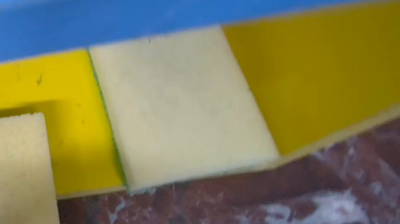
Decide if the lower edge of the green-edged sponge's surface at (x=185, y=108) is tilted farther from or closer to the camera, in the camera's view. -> Closer.
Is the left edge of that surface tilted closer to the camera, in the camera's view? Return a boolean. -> True
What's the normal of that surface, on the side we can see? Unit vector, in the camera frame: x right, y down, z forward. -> [0.40, -0.44, -0.80]
